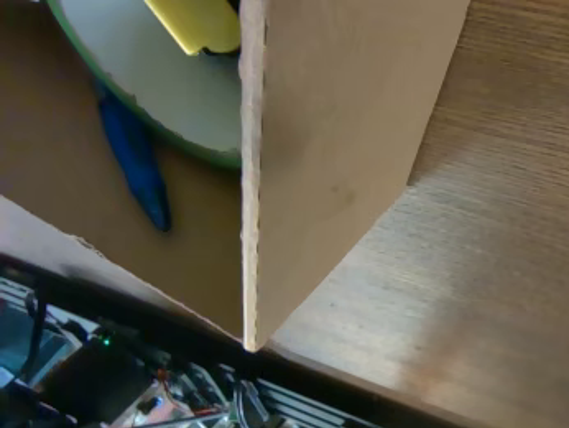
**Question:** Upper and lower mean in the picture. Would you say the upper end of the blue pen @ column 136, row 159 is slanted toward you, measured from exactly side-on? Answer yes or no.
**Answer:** No

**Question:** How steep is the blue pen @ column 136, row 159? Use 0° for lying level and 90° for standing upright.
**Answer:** 30°

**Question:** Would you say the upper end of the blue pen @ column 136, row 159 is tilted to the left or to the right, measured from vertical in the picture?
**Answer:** Left

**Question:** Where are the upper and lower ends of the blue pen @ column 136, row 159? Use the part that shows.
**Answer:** column 101, row 80 and column 167, row 231

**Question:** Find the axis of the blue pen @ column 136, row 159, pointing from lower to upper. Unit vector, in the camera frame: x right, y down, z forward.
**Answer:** [-0.35, -0.81, 0.47]

